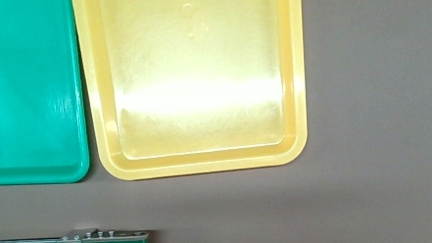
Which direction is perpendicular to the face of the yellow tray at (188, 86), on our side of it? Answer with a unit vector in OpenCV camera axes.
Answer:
[-0.02, -0.05, -1.00]
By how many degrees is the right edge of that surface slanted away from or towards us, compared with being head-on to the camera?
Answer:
5° towards us
